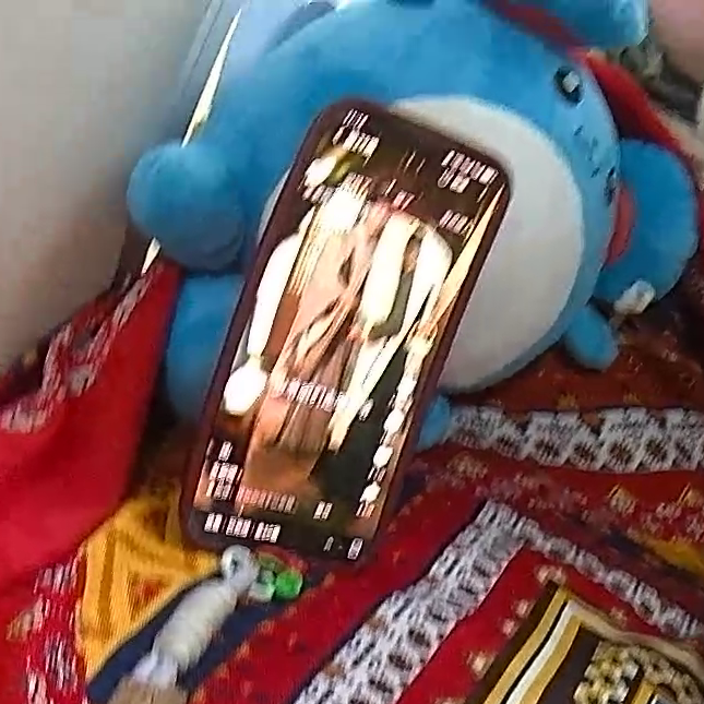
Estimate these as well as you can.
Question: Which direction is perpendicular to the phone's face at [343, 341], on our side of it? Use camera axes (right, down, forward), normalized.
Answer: [0.27, 0.08, -0.96]

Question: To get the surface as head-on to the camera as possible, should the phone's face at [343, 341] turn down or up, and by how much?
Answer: turn it 4° up

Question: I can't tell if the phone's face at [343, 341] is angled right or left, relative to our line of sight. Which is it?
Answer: right

